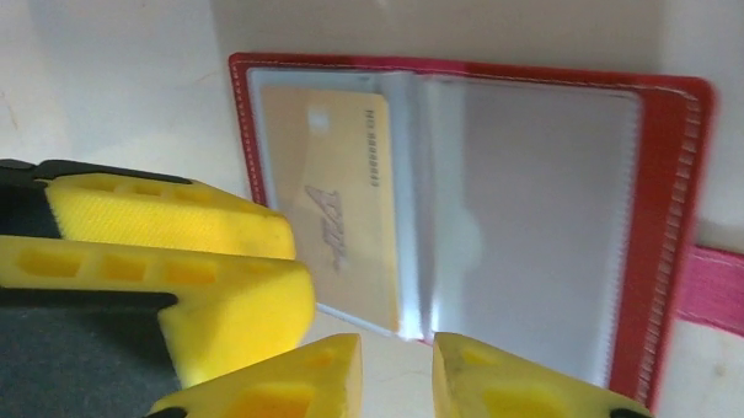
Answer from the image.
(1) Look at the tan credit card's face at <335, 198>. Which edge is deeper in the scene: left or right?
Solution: left
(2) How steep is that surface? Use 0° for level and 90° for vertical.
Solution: 1 degree
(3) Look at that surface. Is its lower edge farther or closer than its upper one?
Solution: farther
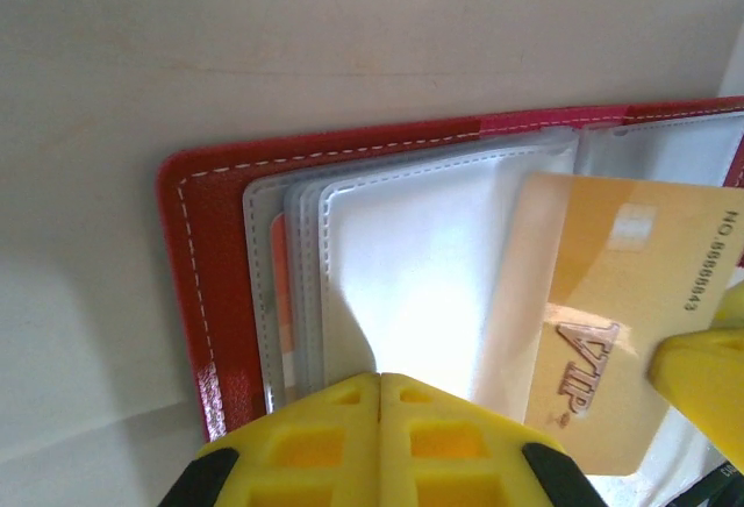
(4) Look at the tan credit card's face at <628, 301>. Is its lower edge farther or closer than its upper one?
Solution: farther
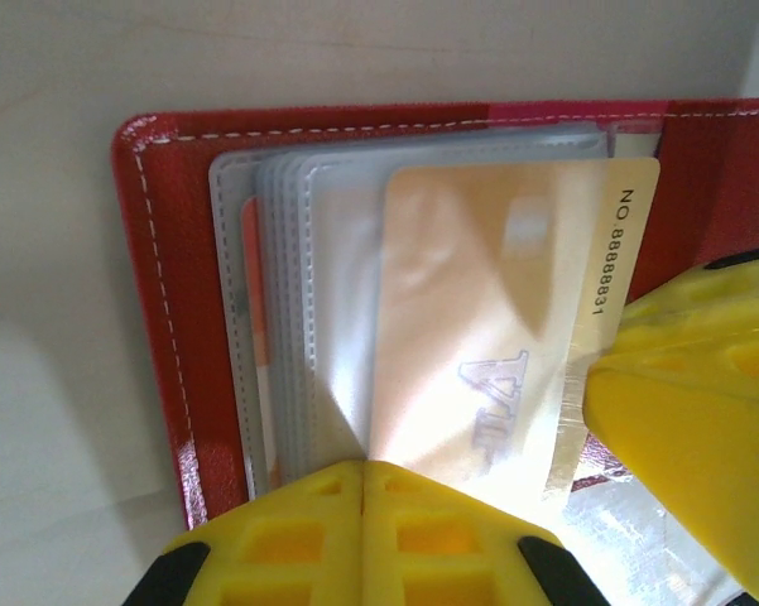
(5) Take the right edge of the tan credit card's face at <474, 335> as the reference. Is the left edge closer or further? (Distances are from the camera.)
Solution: closer
